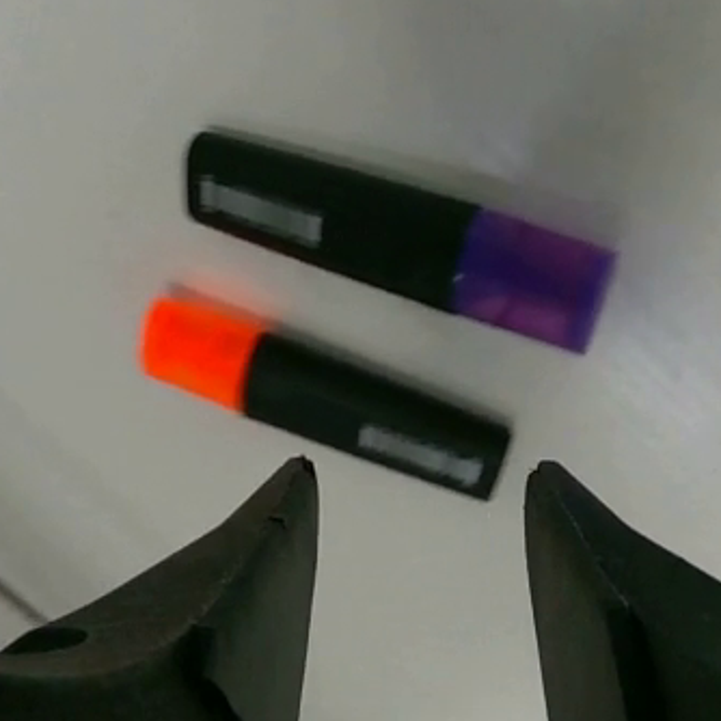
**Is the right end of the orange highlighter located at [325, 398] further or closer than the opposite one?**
closer

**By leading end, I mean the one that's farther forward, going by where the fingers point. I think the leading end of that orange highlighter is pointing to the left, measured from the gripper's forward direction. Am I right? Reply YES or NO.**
YES

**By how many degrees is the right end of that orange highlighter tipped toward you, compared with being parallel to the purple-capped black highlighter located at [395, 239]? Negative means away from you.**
-6

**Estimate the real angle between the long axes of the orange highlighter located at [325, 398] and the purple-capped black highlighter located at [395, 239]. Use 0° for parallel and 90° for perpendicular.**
6 deg

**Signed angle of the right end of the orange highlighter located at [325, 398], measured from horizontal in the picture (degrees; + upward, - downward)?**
-22

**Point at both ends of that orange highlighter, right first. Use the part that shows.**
[501, 470] and [142, 324]

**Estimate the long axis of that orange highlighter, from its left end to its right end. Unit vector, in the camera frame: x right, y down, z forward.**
[0.91, 0.36, -0.22]

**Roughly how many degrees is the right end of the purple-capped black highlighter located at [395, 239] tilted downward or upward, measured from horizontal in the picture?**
18 deg down

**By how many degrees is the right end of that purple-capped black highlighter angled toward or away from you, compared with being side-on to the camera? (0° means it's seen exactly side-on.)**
20 deg toward

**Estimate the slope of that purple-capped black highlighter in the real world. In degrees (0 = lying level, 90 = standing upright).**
3 deg

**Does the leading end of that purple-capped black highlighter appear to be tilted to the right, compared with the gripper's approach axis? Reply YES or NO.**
NO

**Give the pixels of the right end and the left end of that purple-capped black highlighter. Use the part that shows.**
[600, 306] and [182, 170]

